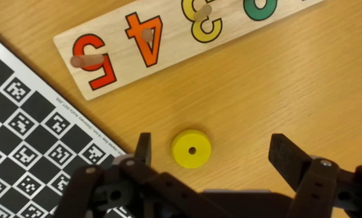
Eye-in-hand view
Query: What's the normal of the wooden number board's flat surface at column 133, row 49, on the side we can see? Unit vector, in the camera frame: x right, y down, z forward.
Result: (0.13, 0.24, -0.96)
